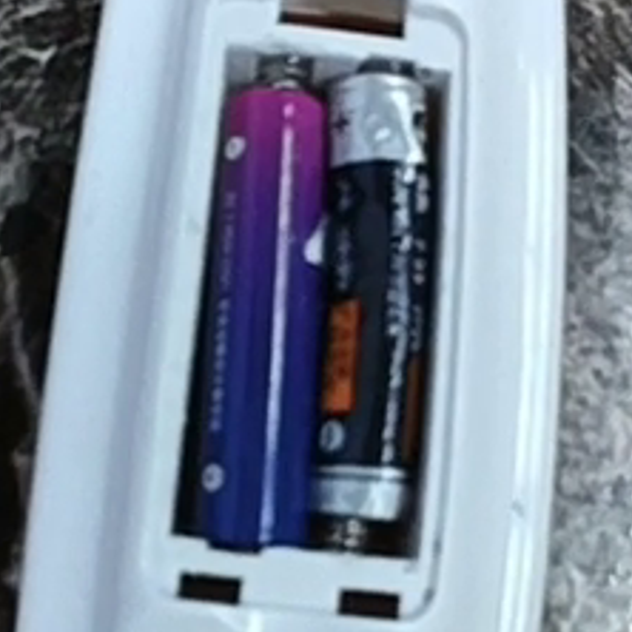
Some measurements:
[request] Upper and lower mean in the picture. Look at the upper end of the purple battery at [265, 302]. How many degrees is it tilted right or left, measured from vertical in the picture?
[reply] 3 degrees right
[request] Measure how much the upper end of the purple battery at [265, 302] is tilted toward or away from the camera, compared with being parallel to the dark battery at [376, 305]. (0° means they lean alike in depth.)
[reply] 1 degree away from the camera
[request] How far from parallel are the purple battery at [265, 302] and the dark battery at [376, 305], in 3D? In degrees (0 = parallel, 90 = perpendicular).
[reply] 1 degree
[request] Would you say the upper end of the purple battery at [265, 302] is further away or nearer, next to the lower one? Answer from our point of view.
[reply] further away
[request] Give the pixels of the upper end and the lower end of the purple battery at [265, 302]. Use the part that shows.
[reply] [277, 55] and [251, 549]
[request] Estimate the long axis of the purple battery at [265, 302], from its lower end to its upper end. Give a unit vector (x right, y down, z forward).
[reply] (0.04, -0.97, 0.23)
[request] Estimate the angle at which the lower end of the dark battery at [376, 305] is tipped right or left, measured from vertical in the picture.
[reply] 1 degree left
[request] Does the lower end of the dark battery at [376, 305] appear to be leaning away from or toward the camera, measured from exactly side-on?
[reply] toward the camera
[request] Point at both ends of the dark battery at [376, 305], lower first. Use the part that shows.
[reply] [367, 550] and [379, 60]
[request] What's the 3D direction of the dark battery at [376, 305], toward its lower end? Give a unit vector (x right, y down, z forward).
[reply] (-0.04, 0.98, -0.22)
